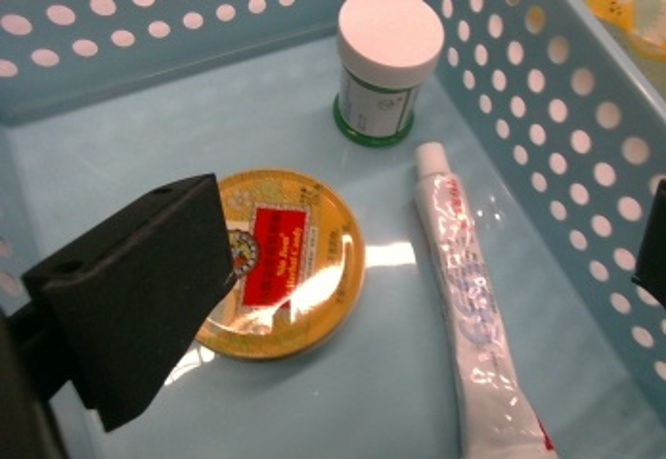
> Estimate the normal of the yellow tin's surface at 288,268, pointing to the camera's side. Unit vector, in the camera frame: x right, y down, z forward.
[0.00, -0.33, -0.94]
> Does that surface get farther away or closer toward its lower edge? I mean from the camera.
closer
